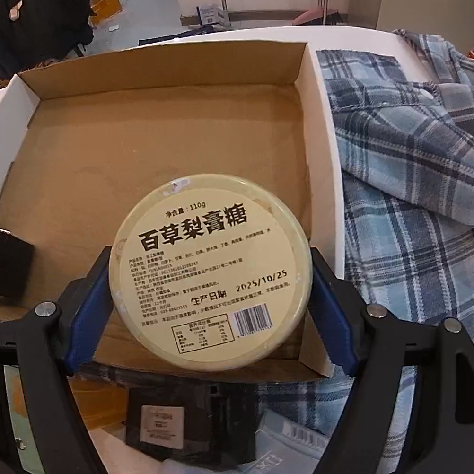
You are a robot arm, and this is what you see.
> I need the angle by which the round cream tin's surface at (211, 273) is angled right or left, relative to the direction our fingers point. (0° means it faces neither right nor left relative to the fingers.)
7 degrees left
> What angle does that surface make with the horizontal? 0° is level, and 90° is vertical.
7 degrees
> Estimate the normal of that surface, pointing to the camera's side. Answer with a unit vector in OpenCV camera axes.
[0.01, -0.15, -0.99]
